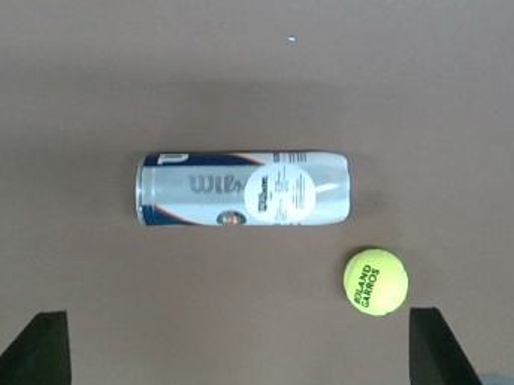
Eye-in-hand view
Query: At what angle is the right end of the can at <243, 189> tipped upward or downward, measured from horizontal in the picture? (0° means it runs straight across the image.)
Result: 2° up.
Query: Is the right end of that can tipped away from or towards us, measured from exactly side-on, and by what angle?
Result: 1° towards.
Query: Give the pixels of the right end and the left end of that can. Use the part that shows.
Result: <348, 186> and <136, 193>
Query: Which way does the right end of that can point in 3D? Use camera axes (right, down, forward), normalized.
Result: (1.00, -0.03, 0.00)
